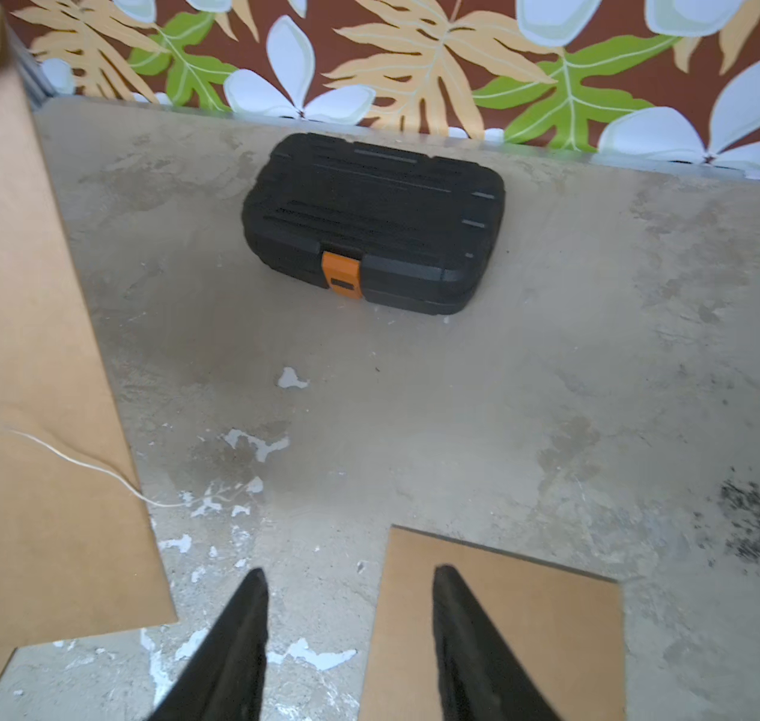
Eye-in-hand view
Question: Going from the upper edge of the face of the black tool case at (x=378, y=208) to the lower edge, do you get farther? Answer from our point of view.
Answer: No

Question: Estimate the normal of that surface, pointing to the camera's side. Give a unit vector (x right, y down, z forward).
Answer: (-0.06, -0.40, -0.91)

